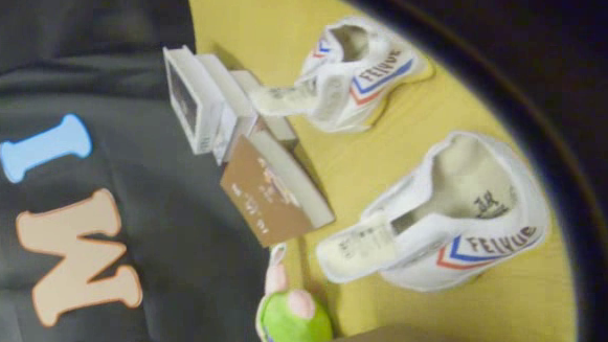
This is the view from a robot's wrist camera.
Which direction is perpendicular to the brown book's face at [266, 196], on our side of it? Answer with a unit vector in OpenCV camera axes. x=-0.78, y=0.39, z=-0.50
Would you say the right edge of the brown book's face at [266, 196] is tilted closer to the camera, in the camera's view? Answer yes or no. Yes.
